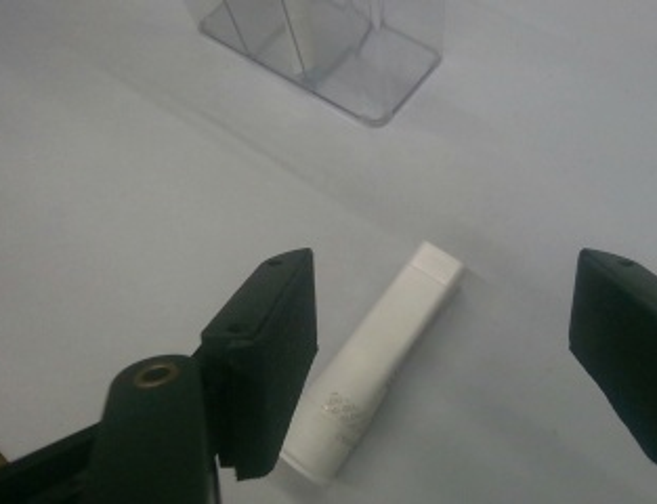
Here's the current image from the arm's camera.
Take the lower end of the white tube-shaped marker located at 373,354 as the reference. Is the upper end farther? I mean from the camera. Yes.
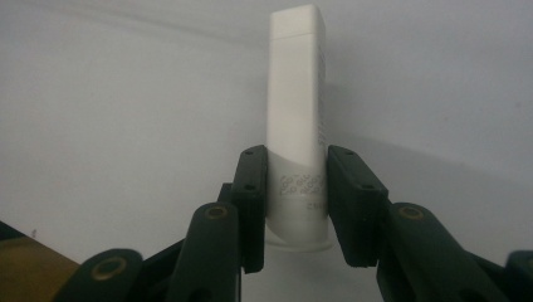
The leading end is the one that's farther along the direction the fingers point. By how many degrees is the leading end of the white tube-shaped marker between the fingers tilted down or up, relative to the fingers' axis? Up by 71°.
